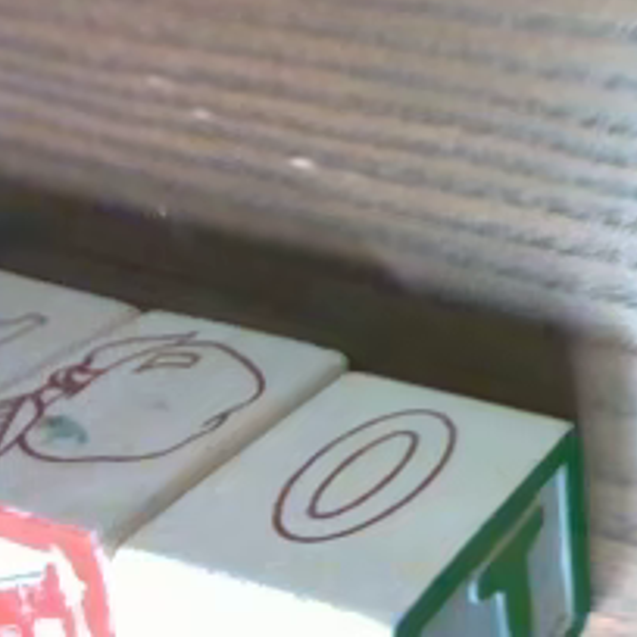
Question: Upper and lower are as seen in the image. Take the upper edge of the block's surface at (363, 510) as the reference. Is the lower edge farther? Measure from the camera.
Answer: nope

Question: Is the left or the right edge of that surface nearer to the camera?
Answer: right

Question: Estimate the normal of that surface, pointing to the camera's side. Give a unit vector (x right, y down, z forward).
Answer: (-0.16, -0.83, -0.53)

